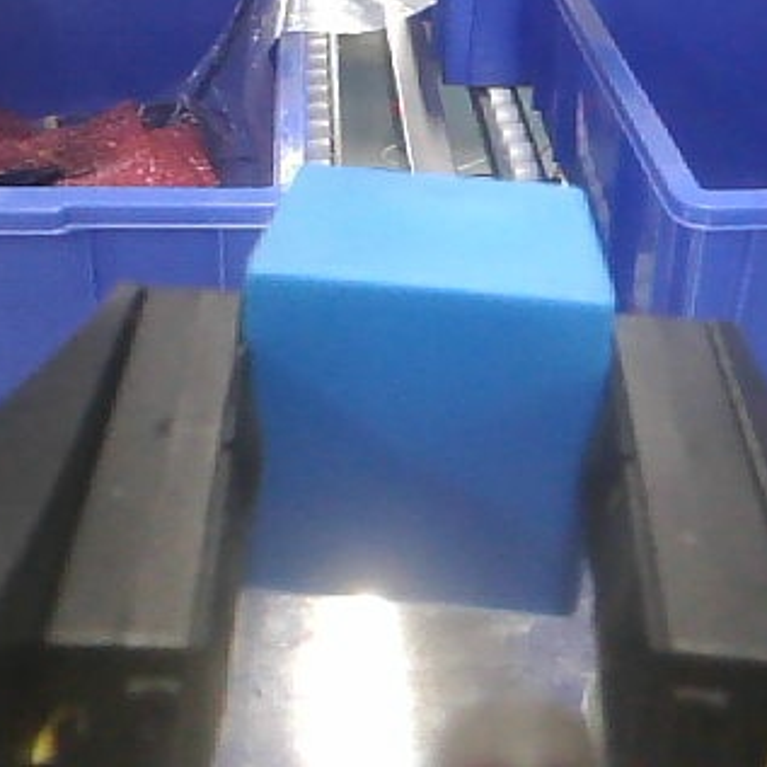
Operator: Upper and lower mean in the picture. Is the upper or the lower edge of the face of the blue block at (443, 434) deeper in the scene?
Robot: the lower edge
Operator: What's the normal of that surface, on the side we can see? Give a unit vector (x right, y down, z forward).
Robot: x=-0.03, y=0.64, z=-0.77
